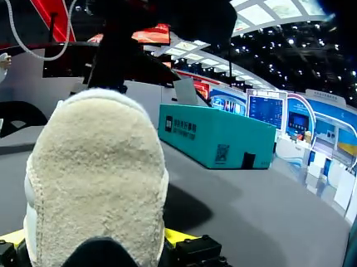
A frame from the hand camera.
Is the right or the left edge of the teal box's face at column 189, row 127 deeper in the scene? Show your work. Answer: Normal (right, down, forward): x=-0.88, y=-0.06, z=-0.47
Result: Left
